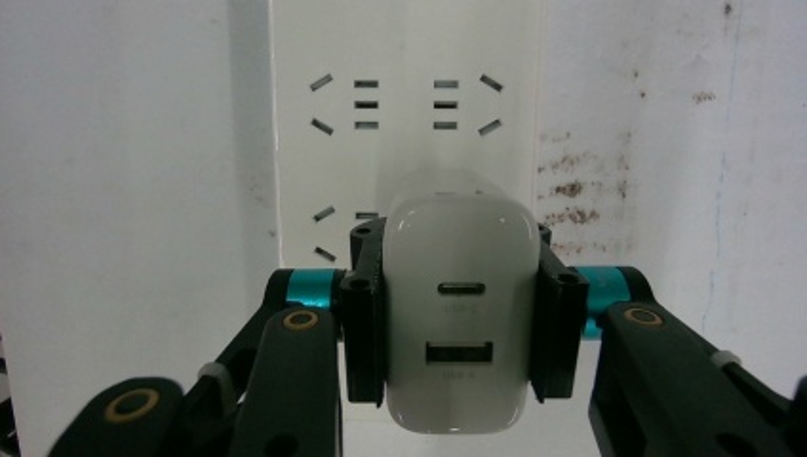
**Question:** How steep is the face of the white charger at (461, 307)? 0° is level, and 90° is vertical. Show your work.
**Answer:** Normal (right, down, forward): [0.00, 0.21, -0.98]
Up: [-0.01, 0.16, -0.99]
Result: 3 deg

